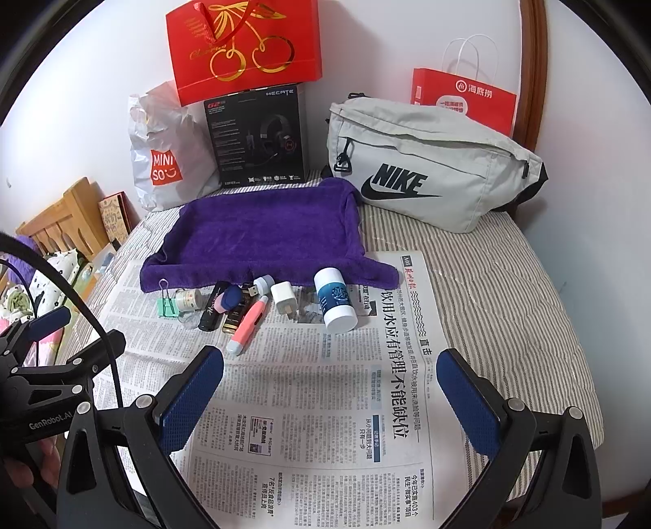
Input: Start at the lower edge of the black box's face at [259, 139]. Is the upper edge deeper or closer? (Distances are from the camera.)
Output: Closer
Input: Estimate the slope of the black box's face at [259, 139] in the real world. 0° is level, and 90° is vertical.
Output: 89 degrees
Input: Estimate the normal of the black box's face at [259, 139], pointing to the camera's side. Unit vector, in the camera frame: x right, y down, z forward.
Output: [-0.06, 0.71, -0.70]
